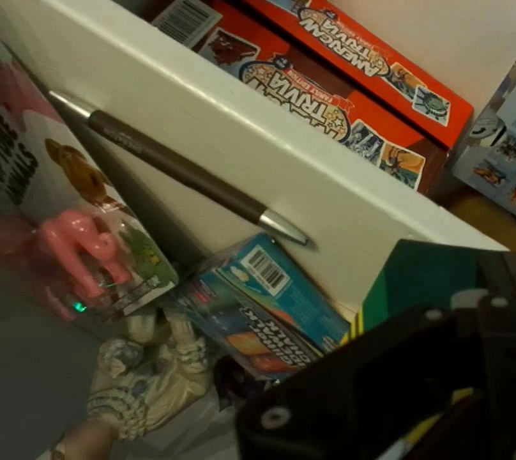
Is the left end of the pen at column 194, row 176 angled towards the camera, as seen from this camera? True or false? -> false
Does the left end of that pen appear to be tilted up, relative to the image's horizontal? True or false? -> true
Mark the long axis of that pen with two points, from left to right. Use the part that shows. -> column 49, row 92 and column 308, row 242
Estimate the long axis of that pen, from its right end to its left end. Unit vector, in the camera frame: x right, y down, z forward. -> (-0.84, -0.51, 0.21)
